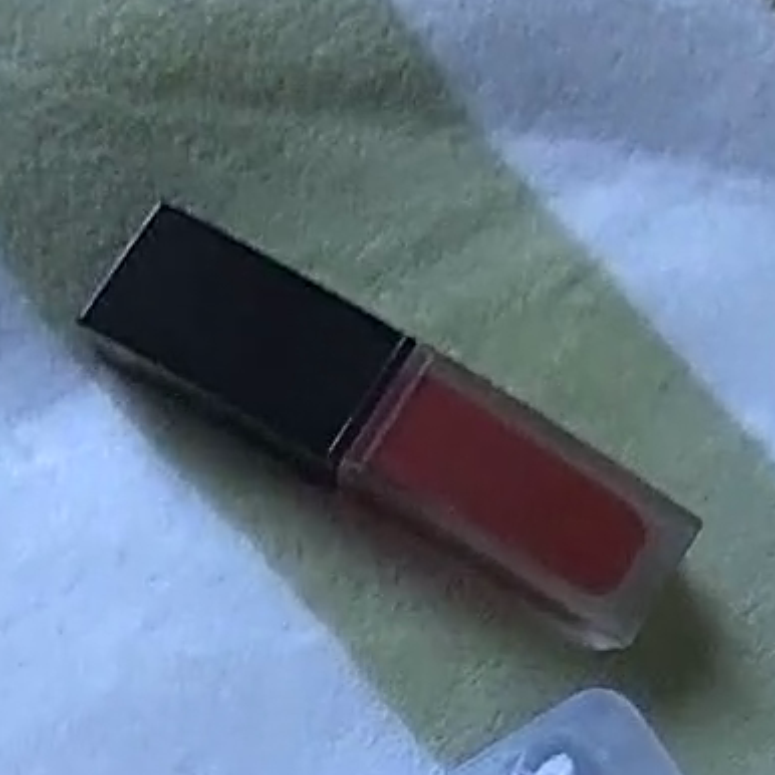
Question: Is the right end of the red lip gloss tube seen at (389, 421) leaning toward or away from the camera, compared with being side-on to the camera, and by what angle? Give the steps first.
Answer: Ends: right (662, 591); left (107, 269)
Axis, left to right (right, down, forward): x=0.86, y=0.51, z=-0.02
Result: 0°

